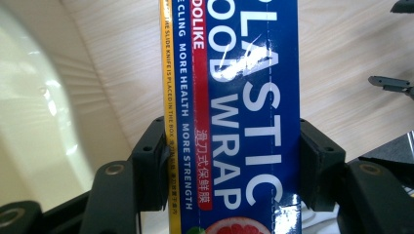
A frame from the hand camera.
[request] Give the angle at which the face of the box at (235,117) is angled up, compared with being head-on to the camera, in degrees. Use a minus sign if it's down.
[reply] 0
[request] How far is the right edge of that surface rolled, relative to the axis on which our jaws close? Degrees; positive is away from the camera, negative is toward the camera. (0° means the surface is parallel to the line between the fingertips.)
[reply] 3
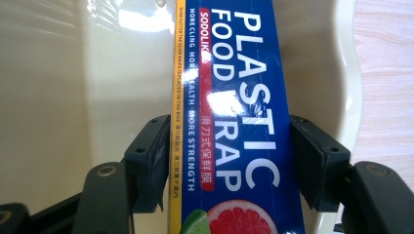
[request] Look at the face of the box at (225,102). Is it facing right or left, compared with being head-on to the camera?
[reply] Right
